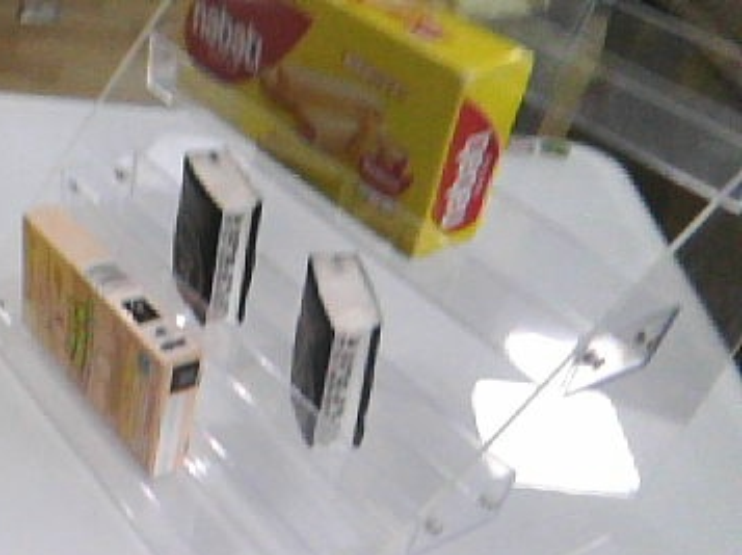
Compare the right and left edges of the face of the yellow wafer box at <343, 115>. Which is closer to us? Right
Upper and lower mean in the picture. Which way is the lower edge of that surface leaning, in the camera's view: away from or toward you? Away
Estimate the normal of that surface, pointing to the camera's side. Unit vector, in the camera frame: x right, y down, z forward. [-0.74, 0.27, -0.62]
